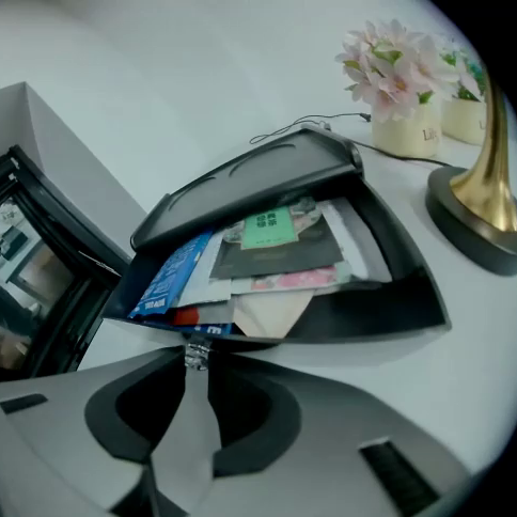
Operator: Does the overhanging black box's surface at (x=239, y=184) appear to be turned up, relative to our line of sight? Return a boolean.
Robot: true
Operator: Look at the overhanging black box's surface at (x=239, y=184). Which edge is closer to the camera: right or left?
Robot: the right edge
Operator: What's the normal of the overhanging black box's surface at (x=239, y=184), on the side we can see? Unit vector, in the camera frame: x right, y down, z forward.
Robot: x=-0.32, y=-0.64, z=-0.70
